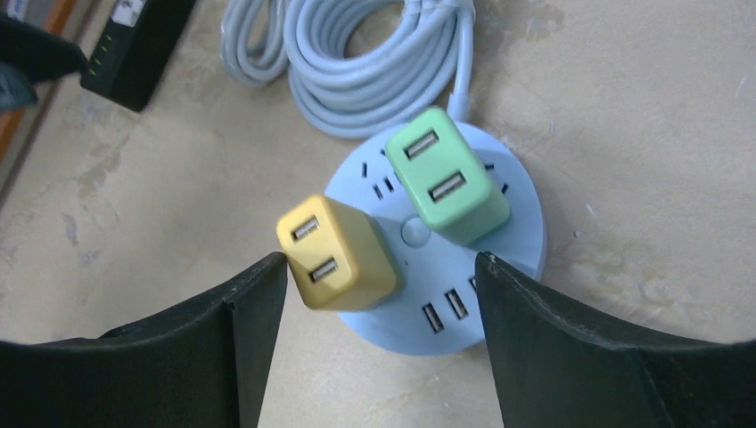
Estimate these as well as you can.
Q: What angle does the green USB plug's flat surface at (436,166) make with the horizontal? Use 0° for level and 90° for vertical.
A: 3 degrees
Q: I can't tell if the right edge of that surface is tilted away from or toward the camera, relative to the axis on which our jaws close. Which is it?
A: toward
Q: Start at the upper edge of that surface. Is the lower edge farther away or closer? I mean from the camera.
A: closer
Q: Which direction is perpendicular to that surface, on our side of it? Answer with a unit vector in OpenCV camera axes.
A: x=-0.37, y=-0.20, z=-0.91
